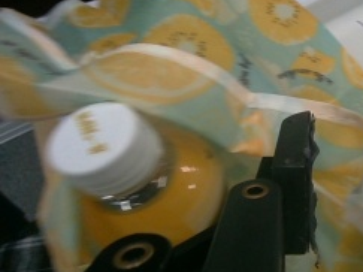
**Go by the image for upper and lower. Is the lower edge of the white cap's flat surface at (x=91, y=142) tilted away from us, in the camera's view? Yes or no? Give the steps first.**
Normal (right, down, forward): x=-0.31, y=-0.49, z=-0.81
Result: no

